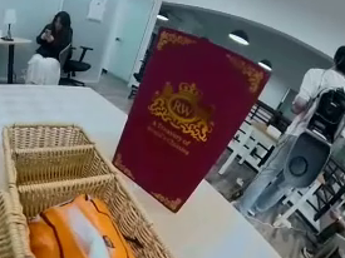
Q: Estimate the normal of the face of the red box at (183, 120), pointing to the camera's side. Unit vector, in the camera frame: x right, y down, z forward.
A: x=-0.38, y=0.13, z=-0.92
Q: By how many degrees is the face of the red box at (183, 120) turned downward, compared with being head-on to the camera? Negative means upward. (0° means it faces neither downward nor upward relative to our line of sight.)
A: 6
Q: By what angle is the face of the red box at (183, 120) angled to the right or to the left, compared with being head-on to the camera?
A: left by 19 deg
